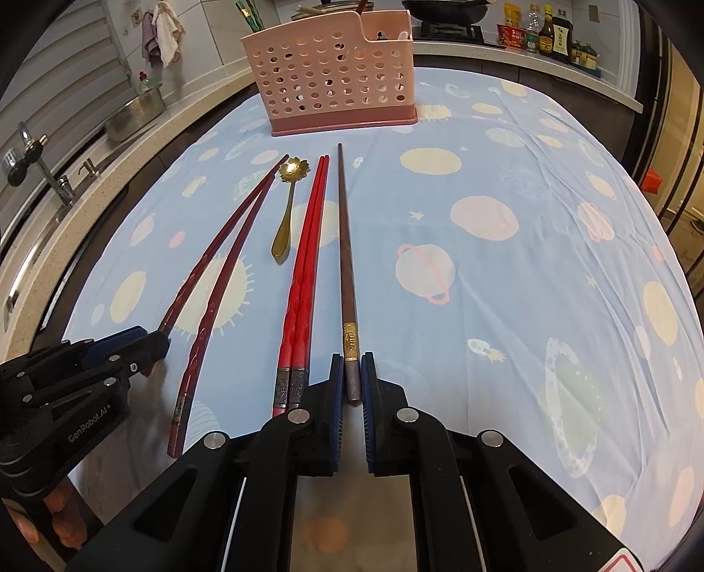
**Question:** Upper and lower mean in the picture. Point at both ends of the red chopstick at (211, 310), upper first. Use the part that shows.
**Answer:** (275, 171) and (173, 457)

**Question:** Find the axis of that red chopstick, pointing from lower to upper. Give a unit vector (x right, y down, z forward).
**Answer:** [0.11, -0.83, 0.55]

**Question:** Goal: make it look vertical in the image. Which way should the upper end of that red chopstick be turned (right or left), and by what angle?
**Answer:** Turn it left by 20 degrees.

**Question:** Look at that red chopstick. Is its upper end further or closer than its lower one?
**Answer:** Further.

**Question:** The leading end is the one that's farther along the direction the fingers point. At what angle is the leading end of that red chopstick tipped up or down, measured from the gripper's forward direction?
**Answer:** Up by 44 degrees.

